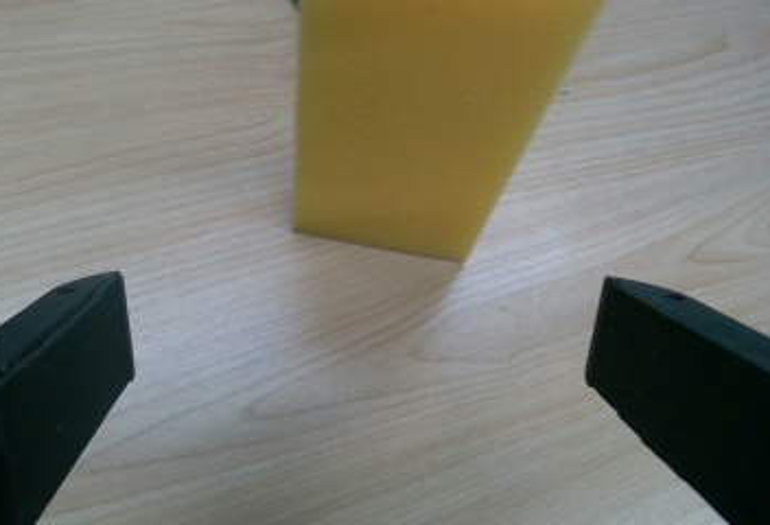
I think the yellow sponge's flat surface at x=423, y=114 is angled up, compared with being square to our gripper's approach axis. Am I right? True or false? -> false
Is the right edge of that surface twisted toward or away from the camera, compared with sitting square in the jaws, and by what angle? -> 11° toward
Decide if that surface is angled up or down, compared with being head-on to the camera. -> down
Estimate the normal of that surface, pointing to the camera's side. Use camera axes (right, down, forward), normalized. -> [-0.10, 0.80, -0.60]
